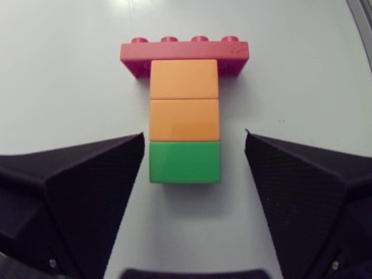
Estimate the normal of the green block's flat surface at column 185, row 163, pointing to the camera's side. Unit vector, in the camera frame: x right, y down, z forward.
x=-0.02, y=0.02, z=-1.00

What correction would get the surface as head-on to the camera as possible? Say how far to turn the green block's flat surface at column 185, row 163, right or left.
turn it right by 1 degree

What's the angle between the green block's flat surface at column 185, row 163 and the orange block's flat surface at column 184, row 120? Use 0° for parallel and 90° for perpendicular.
4 degrees

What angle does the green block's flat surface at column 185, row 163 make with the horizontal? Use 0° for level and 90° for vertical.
2 degrees

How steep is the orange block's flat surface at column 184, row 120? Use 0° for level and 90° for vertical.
2 degrees

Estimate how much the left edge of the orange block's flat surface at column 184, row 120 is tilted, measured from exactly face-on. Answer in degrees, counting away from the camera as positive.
2

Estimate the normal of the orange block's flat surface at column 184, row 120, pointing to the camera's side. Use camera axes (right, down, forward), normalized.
x=-0.02, y=-0.04, z=-1.00

